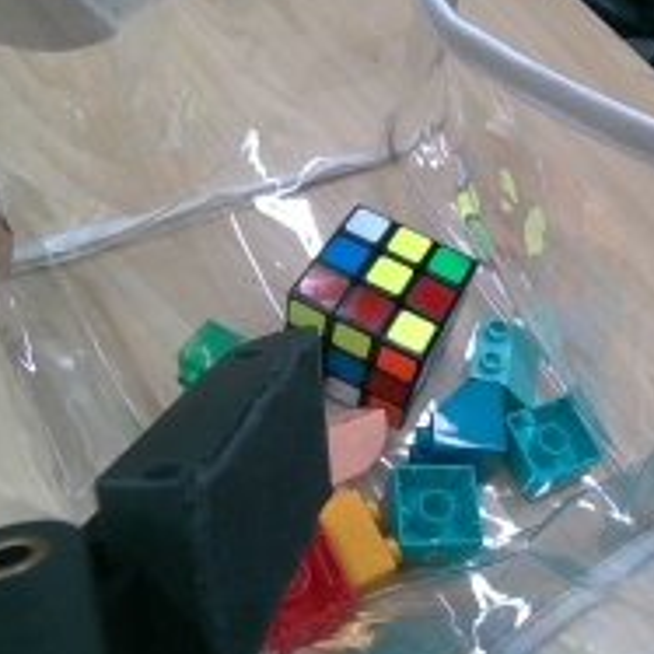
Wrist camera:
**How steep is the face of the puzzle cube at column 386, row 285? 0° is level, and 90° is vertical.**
1 degree

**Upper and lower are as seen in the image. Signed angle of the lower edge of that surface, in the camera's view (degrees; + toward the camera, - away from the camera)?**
37

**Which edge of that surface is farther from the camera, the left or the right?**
Right

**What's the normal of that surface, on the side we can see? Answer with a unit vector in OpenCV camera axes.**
x=0.08, y=-0.55, z=-0.83

